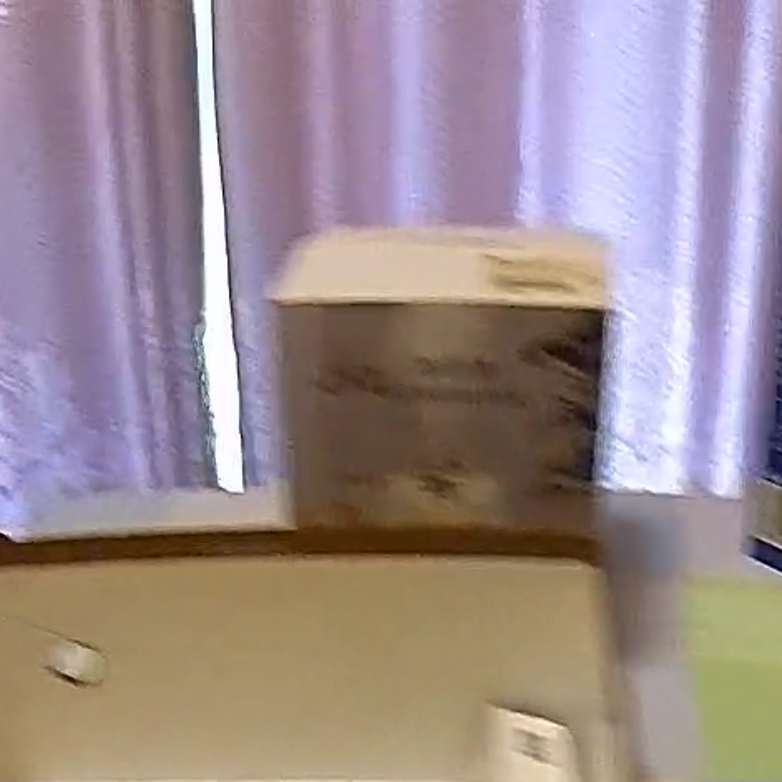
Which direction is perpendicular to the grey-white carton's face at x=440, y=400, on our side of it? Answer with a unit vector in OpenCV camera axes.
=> [-0.13, 0.33, -0.93]
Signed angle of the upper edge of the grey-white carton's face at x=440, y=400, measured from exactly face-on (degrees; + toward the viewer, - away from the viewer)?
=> 20
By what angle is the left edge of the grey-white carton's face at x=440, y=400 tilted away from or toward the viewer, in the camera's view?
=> 6° away
